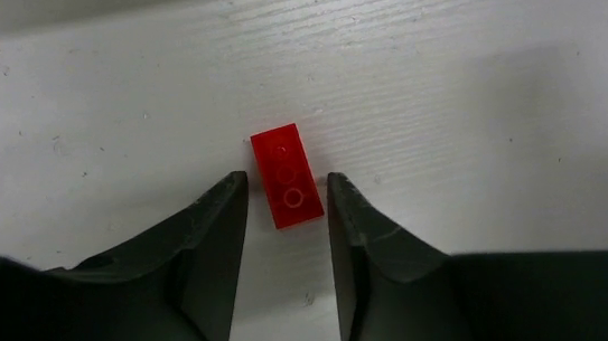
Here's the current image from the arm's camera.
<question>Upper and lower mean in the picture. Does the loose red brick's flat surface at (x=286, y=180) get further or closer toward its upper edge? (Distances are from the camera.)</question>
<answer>closer</answer>
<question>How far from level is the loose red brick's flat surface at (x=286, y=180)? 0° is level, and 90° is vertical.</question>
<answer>1 deg</answer>
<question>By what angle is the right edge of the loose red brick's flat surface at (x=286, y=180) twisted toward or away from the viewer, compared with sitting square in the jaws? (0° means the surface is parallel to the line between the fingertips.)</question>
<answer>5 deg away from the viewer</answer>
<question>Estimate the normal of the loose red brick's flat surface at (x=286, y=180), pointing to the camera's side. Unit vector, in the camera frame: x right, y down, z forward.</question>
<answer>[0.06, 0.13, -0.99]</answer>
